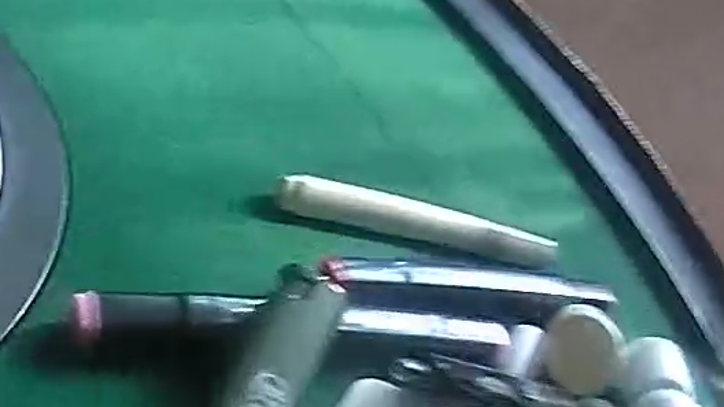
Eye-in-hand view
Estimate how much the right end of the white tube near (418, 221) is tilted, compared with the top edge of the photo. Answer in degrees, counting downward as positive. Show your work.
Ends: right (556, 257); left (277, 191)
Result: 13

